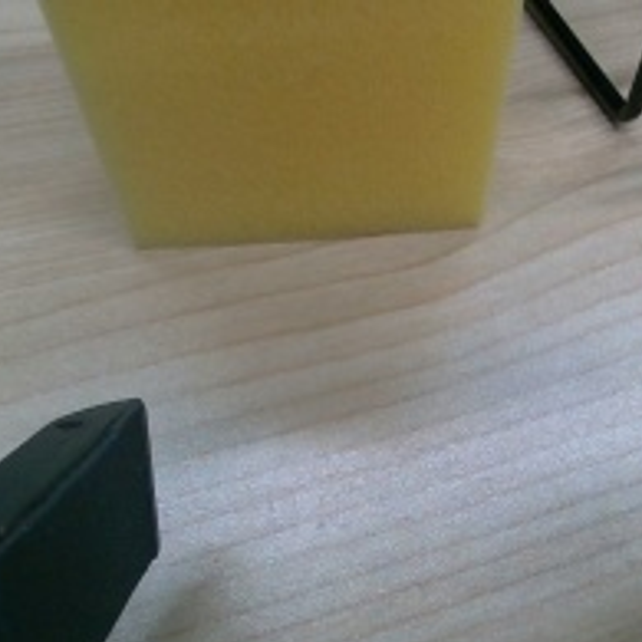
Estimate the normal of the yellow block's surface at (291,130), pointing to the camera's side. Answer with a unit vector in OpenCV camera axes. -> x=0.06, y=0.80, z=-0.60
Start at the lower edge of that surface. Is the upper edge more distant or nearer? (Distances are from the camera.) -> Nearer
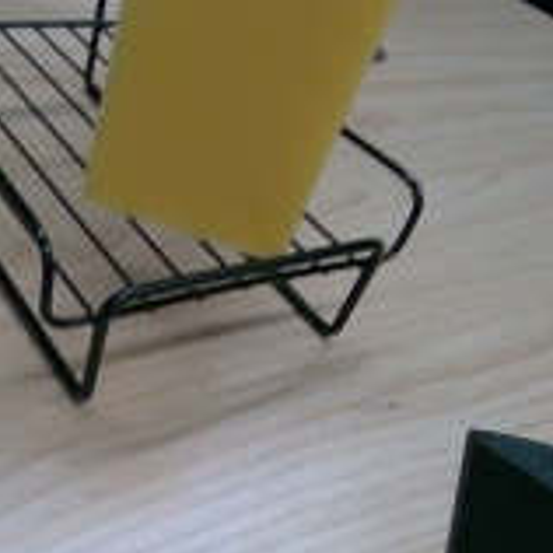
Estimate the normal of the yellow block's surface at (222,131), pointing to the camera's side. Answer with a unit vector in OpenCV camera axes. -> x=-0.03, y=0.54, z=-0.84
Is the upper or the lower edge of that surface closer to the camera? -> The upper edge
